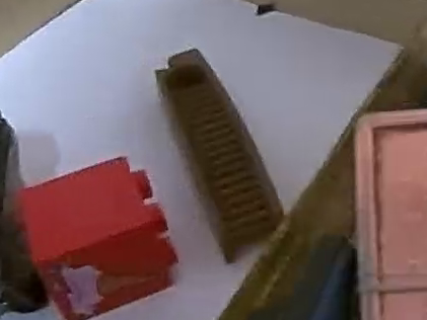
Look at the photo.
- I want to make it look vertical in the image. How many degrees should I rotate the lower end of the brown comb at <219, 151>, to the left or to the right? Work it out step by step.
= Ends: lower <262, 248>; upper <181, 51>
Result: turn it left by 23°
